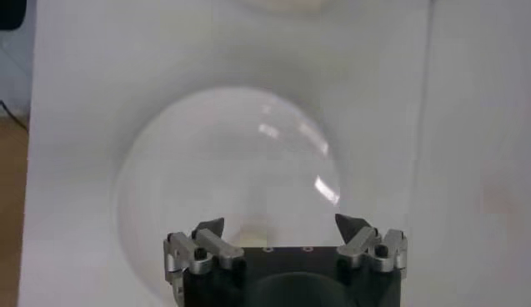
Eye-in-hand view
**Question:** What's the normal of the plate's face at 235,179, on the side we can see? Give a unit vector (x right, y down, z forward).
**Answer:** (0.33, 0.03, -0.94)

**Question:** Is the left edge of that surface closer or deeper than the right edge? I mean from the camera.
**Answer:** closer

